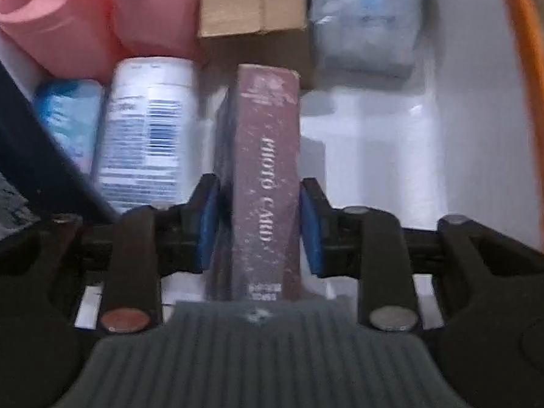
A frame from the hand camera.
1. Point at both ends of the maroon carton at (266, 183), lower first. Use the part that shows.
(260, 301) and (271, 65)
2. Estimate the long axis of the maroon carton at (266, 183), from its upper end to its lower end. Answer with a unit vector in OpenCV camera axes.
x=-0.04, y=0.98, z=-0.19
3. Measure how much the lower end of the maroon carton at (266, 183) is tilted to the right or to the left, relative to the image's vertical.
3 degrees left
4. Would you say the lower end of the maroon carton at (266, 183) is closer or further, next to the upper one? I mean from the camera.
closer
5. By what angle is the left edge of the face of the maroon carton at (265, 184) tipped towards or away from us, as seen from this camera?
7 degrees towards
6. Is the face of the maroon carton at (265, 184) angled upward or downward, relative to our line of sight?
up
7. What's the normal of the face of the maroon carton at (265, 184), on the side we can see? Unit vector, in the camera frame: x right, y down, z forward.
x=0.14, y=-0.19, z=-0.97
